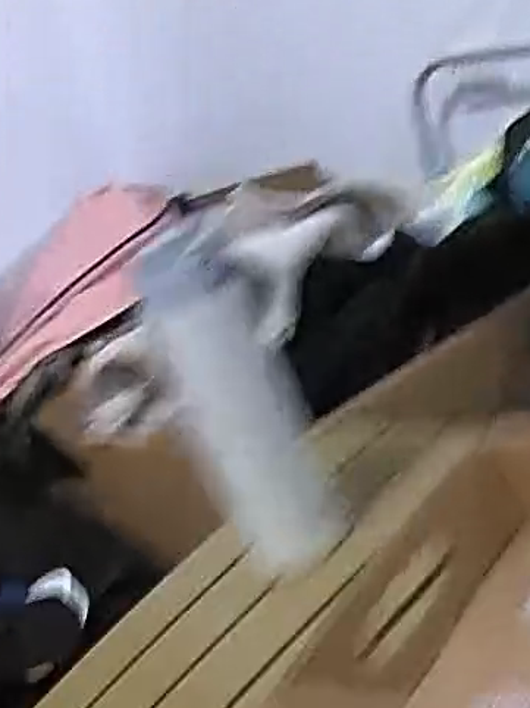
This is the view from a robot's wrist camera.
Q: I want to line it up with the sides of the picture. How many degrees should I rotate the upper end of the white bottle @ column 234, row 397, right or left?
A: Turn it right by 21 degrees
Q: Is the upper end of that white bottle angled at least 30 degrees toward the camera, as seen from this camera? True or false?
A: False
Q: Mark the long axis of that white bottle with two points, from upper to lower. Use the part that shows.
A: column 170, row 225 and column 305, row 568
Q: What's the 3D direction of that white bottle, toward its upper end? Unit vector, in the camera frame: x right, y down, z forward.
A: x=-0.35, y=-0.89, z=-0.29
